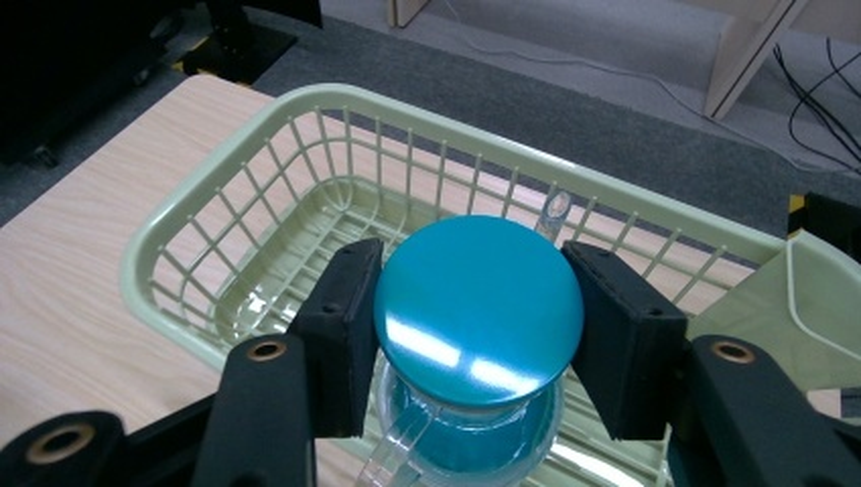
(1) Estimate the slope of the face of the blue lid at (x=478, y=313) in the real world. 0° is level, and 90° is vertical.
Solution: 2°
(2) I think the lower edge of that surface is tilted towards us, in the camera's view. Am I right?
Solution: yes
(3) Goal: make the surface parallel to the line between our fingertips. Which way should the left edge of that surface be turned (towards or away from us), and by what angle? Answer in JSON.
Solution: {"turn": "towards", "degrees": 2}
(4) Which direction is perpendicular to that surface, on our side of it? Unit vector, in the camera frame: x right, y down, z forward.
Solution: x=-0.02, y=-0.52, z=-0.85
